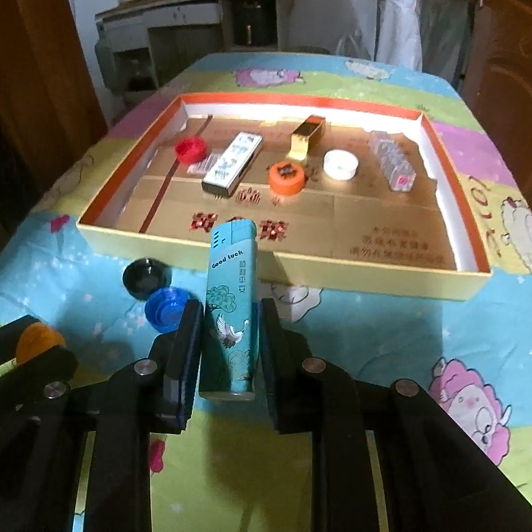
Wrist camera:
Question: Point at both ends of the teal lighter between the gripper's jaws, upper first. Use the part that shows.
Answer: (235, 218) and (226, 400)

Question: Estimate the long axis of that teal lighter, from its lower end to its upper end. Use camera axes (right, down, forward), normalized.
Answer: [-0.02, -0.87, 0.50]

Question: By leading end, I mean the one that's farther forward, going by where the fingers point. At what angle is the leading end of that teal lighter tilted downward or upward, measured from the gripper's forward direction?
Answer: Up by 38°

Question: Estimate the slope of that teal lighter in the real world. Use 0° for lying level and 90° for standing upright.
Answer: 5°

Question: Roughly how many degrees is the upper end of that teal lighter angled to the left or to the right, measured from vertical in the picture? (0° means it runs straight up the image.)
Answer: Right by 3°

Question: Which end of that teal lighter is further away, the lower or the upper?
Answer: Upper

